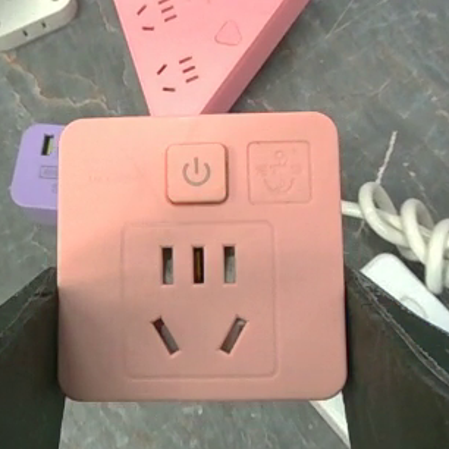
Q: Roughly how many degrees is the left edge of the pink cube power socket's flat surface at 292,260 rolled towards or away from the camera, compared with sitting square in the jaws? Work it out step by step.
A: Normal (right, down, forward): (-0.02, -0.06, -1.00)
Line between the fingertips: (1.00, 0.00, 0.02)
Result: Away by 2°.
